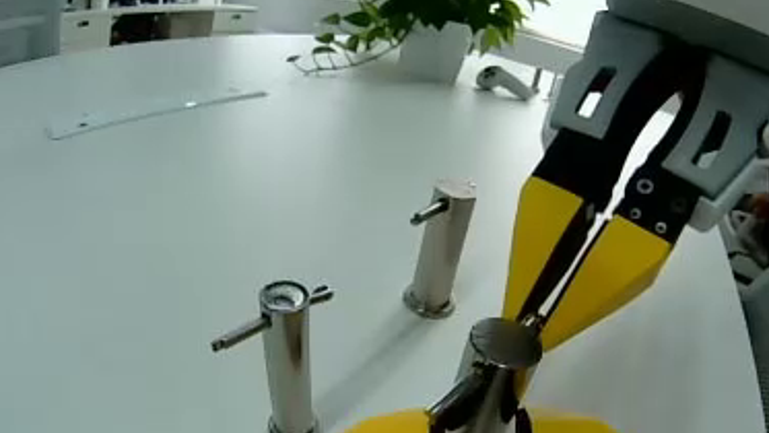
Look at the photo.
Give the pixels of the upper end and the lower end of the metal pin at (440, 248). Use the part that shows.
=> (456, 179) and (425, 317)
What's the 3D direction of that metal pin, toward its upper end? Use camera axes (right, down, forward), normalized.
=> (0.12, -0.85, -0.51)
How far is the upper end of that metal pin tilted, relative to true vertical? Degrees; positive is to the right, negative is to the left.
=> -1
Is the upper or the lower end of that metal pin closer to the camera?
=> upper
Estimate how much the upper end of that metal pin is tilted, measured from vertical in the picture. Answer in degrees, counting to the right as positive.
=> 13
